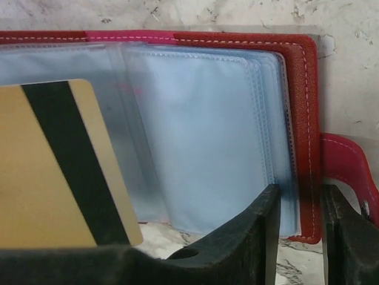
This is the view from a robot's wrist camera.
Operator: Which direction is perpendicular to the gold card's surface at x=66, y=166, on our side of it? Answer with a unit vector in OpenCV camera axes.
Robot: [0.41, 0.32, -0.86]
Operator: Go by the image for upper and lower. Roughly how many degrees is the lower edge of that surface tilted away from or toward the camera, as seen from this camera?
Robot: Away by 22 deg
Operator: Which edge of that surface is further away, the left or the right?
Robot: Right
